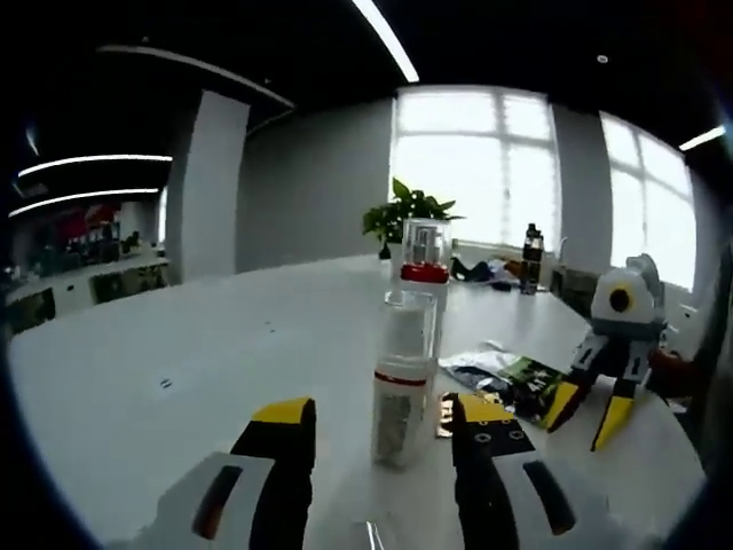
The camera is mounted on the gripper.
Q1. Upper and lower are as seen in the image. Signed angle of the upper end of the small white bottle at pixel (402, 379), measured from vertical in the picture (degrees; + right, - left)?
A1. 7

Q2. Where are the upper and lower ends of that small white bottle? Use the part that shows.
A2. (411, 291) and (391, 465)

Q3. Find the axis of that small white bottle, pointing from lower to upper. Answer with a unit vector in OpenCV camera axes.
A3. [0.06, -1.00, -0.05]

